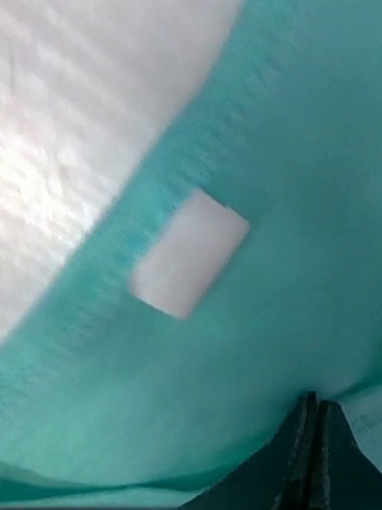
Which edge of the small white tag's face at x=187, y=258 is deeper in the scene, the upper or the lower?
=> the lower edge
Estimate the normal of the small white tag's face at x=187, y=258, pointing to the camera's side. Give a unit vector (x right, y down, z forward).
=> x=-0.07, y=0.31, z=-0.95
